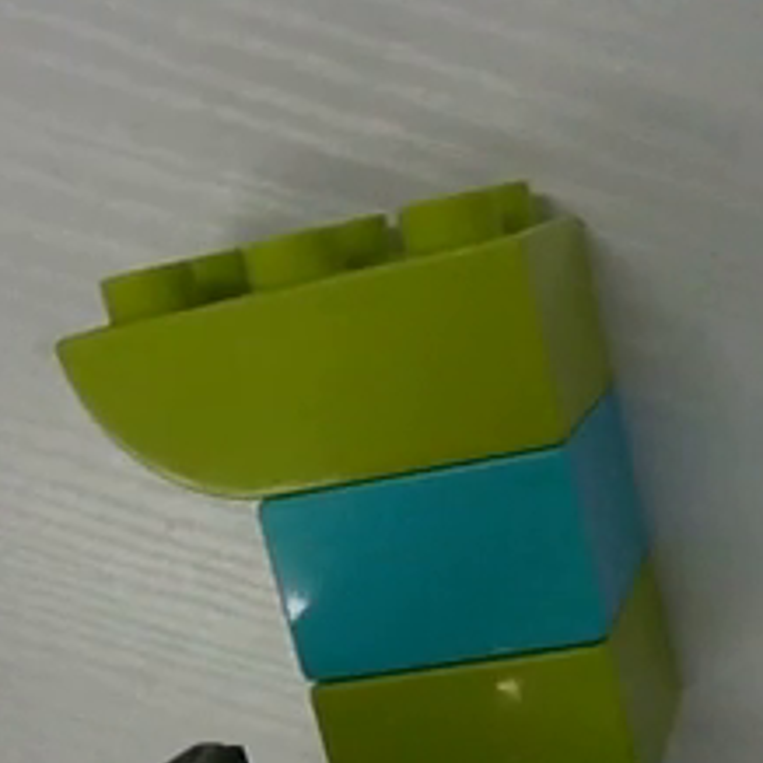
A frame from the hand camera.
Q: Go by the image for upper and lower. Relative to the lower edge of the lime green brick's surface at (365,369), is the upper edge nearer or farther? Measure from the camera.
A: nearer
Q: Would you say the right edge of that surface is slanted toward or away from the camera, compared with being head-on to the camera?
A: toward
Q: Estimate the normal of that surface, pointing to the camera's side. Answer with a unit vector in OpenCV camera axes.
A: [-0.26, 0.19, -0.95]
